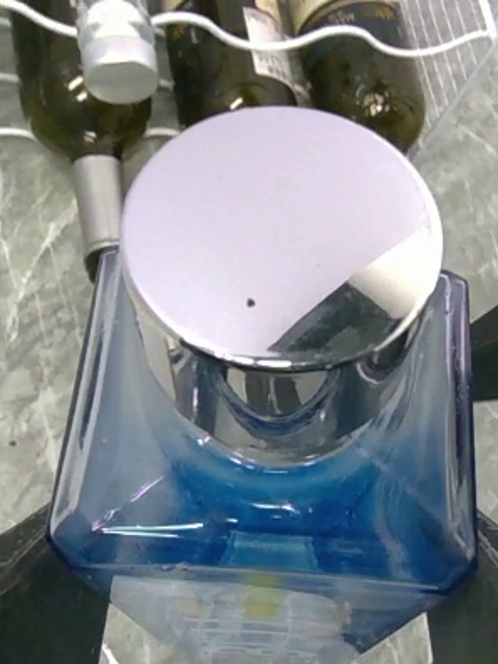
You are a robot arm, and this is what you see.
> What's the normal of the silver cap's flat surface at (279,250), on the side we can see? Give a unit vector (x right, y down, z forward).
(0.00, -0.42, -0.91)
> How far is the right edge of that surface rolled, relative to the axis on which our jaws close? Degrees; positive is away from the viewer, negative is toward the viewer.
4
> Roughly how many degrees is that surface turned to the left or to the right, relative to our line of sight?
to the right by 3°
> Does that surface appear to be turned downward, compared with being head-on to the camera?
nope
